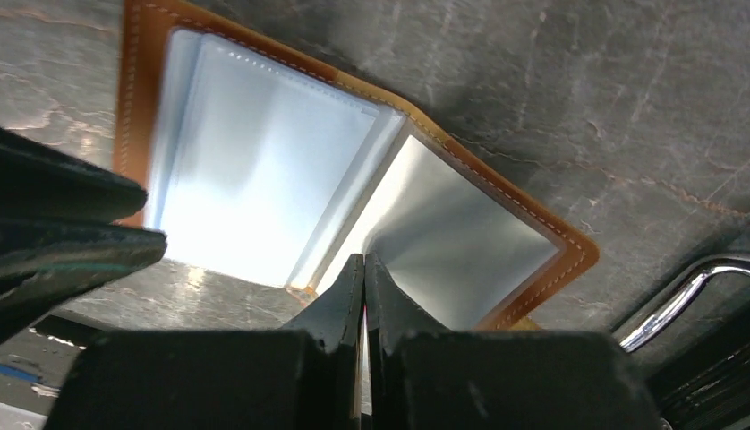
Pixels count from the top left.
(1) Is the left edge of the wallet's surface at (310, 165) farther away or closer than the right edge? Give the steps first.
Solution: Normal (right, down, forward): x=-0.11, y=0.50, z=-0.86
Result: farther away
